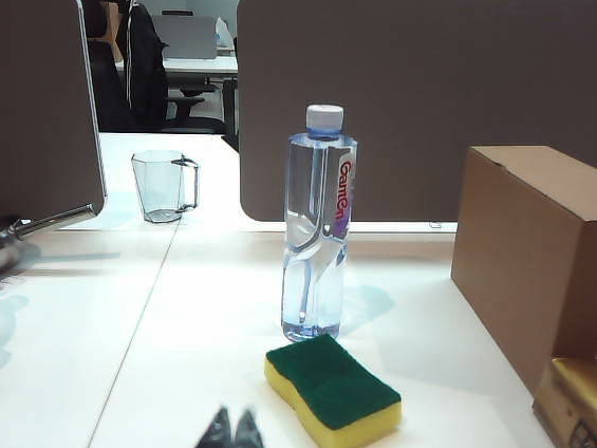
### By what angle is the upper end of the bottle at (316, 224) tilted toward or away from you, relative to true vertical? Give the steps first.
Ends: upper (323, 104); lower (310, 342)
Axis, lower to upper (right, down, forward): x=0.04, y=-0.92, z=-0.39
Up: x=0.03, y=-0.93, z=-0.38
Result: Toward me by 1°.

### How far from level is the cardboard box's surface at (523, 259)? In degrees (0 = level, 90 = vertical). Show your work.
Normal (right, down, forward): x=-1.00, y=0.01, z=-0.03
Up: x=0.03, y=-0.93, z=-0.38
Result: 88°.

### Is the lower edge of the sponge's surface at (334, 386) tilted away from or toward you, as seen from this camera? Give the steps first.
Normal (right, down, forward): x=0.02, y=-0.93, z=-0.37
Result: Toward me.

